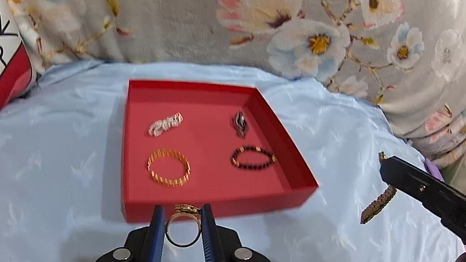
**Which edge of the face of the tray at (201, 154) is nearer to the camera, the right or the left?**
The left edge

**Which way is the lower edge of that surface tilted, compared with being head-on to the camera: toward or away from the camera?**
Toward the camera

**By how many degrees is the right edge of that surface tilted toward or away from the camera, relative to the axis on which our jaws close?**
7 deg away from the camera

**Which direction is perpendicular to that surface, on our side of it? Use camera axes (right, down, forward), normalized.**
[0.29, -0.75, -0.60]

